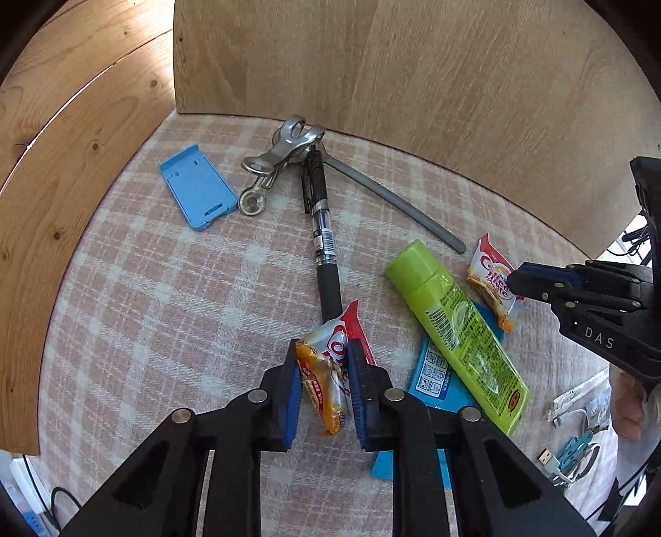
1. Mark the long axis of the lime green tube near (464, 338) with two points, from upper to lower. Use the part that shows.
(400, 252) and (519, 427)
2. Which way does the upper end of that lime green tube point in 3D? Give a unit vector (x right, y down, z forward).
x=-0.65, y=-0.76, z=0.06
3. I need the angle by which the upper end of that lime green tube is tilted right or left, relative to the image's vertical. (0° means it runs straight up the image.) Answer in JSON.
{"direction": "left", "degrees": 34}
